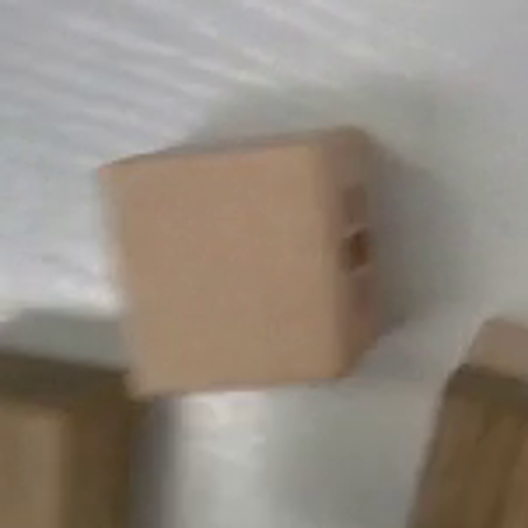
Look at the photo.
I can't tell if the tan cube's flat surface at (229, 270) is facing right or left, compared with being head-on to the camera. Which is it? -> Left
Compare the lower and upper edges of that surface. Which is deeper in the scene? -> Lower
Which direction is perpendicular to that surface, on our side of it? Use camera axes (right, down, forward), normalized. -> x=-0.24, y=0.13, z=-0.96
